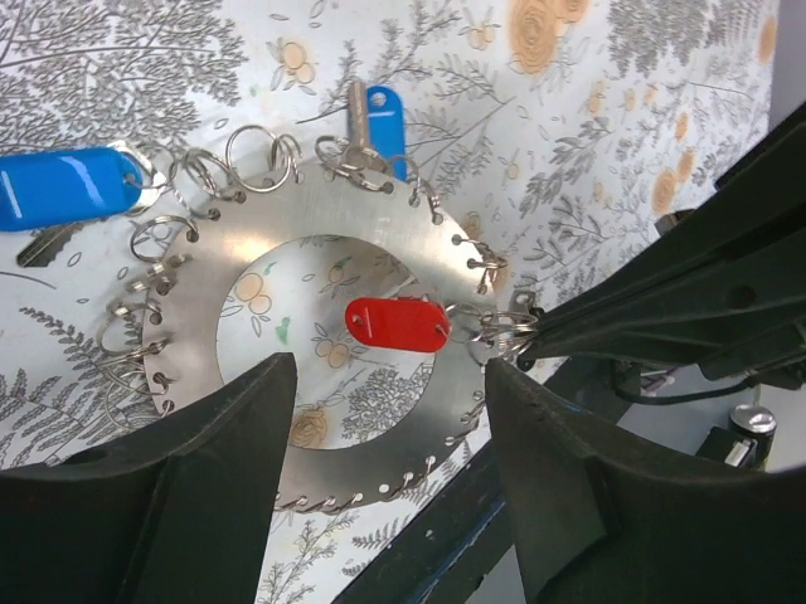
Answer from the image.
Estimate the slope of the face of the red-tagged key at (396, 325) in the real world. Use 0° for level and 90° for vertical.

63 degrees

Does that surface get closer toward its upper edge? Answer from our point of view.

yes

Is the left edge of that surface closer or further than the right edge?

further

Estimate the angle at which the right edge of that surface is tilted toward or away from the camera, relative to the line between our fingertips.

25 degrees toward

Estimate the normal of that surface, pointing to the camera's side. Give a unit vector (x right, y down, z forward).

x=-0.41, y=0.32, z=-0.86

